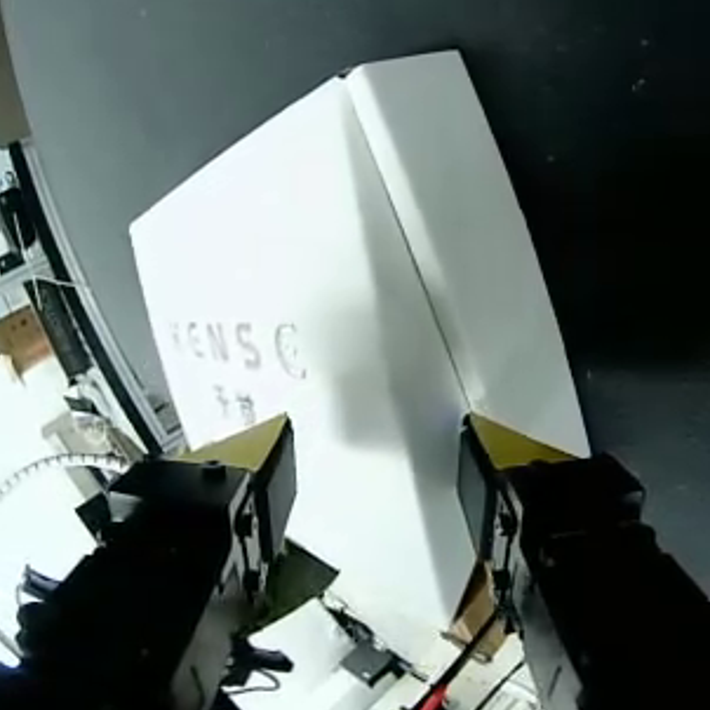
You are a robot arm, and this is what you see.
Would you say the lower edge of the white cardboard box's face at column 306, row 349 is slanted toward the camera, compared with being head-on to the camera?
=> No.
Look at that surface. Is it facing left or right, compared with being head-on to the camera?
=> Left.
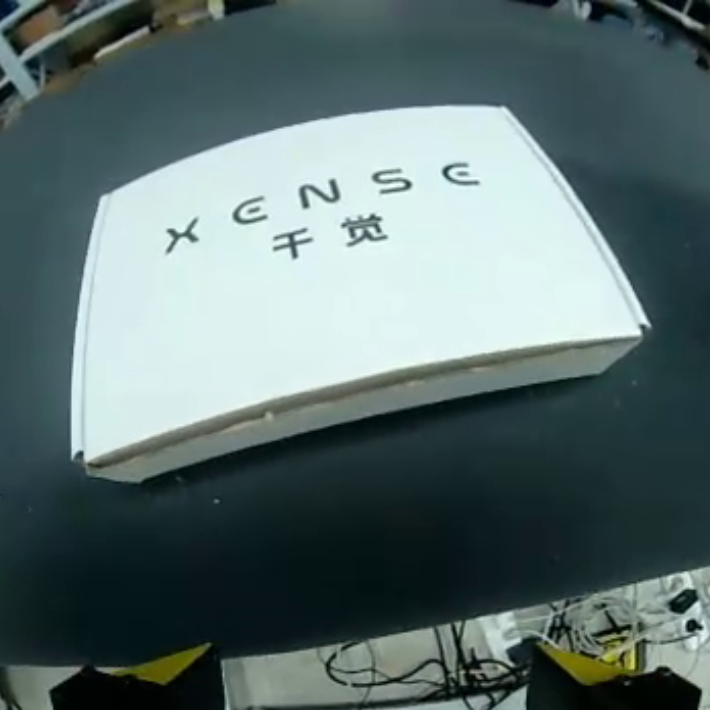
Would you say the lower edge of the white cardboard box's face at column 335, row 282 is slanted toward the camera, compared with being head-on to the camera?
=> Yes.
